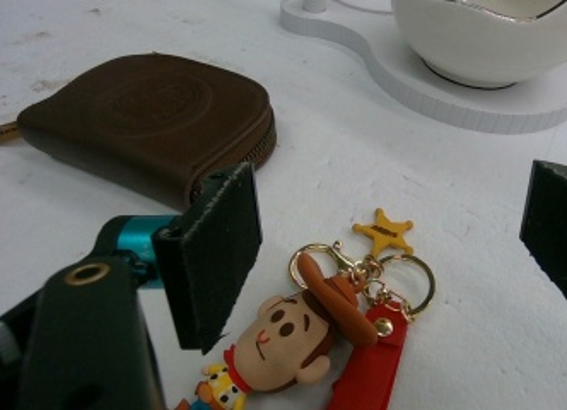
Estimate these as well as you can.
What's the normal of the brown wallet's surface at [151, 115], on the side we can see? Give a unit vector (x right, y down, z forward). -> (-0.09, -0.65, -0.75)
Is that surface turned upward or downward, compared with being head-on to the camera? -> Up.
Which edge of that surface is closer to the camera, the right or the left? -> Right.
